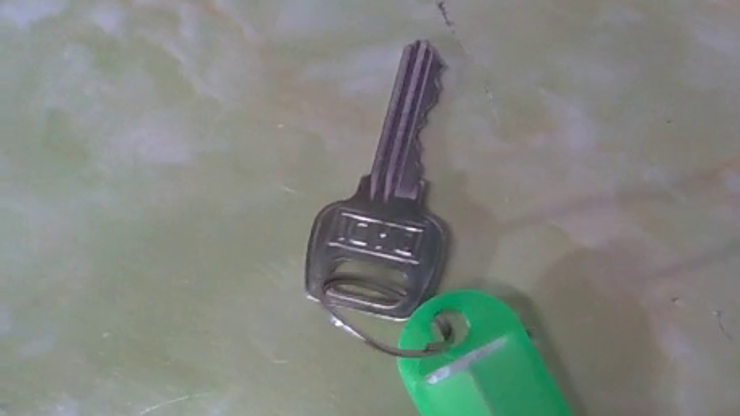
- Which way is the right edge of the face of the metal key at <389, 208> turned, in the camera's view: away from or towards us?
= towards
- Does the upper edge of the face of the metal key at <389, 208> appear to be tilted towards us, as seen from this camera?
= no
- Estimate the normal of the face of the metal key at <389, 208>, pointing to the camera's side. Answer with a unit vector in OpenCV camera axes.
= x=-0.23, y=-0.29, z=-0.93
